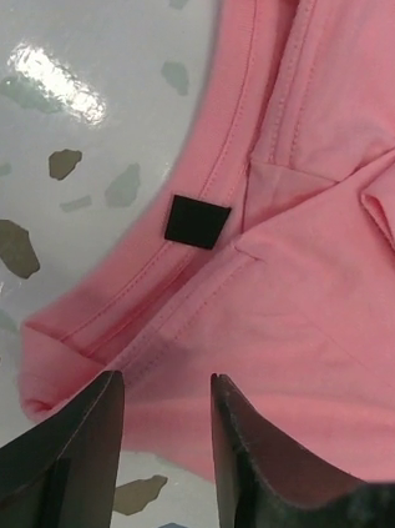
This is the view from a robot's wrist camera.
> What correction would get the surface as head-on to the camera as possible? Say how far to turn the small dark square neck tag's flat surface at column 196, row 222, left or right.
Turn it 10° left.
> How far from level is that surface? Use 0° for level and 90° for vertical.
3°.
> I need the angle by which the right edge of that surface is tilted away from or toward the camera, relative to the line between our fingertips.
9° away.
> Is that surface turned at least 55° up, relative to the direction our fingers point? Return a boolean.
False
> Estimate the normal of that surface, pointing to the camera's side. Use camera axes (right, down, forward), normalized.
x=0.18, y=0.11, z=-0.98
